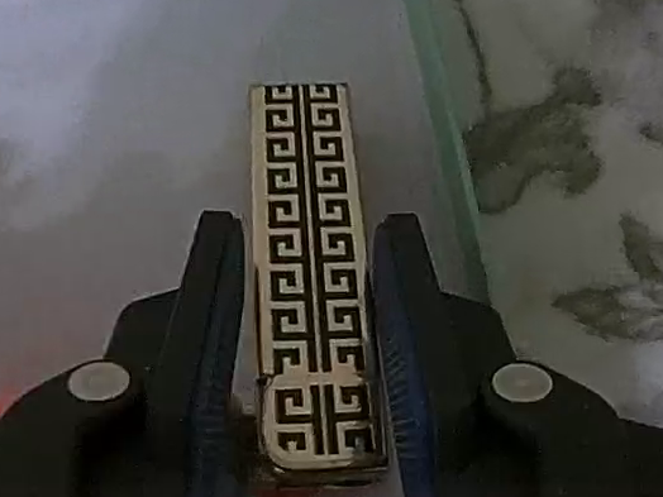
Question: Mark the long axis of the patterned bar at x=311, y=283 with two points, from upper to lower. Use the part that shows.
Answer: x=299, y=83 and x=323, y=482

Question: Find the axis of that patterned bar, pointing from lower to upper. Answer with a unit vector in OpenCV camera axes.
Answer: (-0.07, -0.91, 0.40)

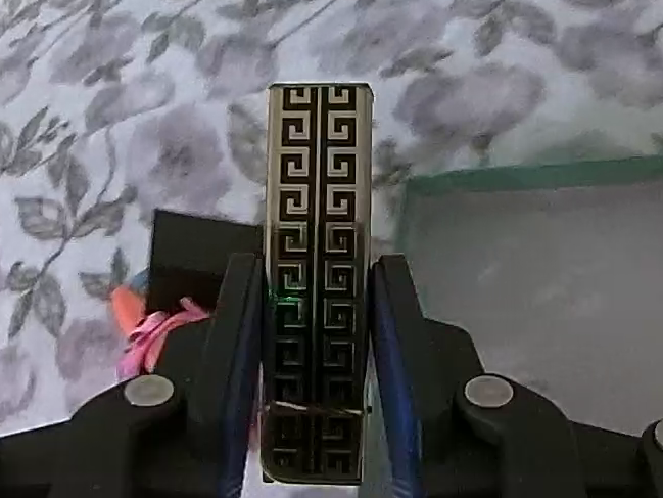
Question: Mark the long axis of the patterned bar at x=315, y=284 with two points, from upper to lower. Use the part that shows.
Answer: x=317, y=83 and x=313, y=482

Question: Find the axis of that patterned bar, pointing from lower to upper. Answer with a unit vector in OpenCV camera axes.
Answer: (0.00, -1.00, 0.07)

